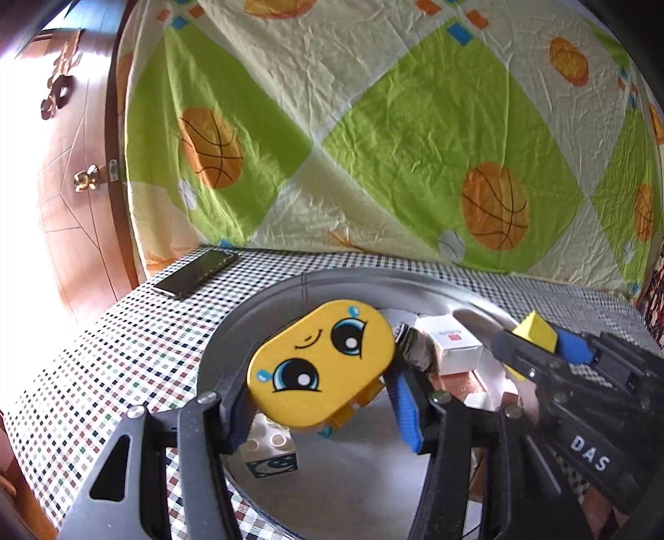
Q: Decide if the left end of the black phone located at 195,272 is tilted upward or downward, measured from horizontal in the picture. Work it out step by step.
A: Ends: left 158,297; right 234,249
Result: down
